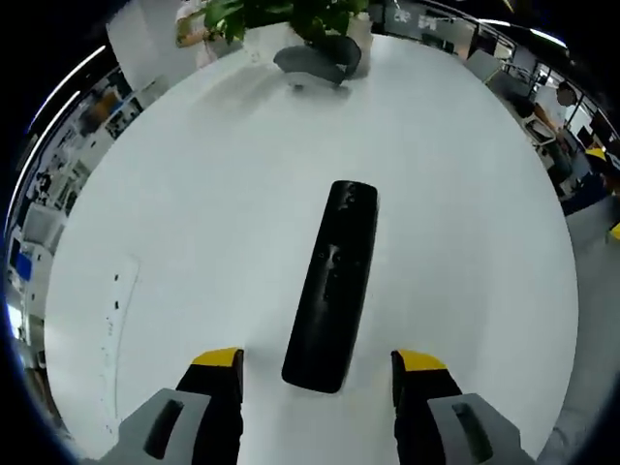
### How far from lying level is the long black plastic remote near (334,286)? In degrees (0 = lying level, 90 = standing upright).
0 degrees.

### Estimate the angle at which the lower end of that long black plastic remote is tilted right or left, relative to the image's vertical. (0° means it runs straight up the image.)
Left by 13 degrees.

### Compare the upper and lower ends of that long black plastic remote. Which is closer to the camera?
Lower.

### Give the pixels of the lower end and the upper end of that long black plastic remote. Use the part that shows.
(309,389) and (356,182)

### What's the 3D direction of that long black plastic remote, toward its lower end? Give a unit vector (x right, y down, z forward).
[-0.25, 0.88, -0.41]

